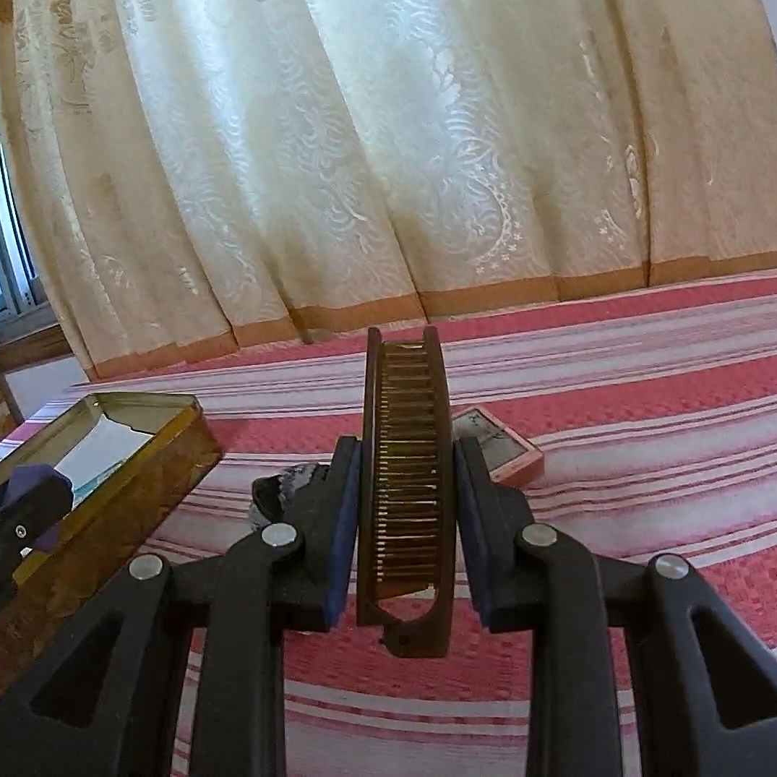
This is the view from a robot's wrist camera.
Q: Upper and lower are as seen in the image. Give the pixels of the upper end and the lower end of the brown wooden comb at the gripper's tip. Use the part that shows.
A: x=410, y=327 and x=402, y=657
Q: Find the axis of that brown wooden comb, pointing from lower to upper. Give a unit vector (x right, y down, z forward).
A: x=0.05, y=-0.81, z=0.59
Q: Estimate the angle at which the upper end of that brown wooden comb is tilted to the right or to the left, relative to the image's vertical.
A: 1° right
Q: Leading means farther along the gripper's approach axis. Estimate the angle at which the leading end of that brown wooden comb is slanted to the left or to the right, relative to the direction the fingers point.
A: 2° right
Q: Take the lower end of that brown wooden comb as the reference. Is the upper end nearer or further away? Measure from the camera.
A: further away
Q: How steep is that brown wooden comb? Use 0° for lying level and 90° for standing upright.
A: 24°
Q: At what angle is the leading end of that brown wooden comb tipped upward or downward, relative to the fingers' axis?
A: 32° up
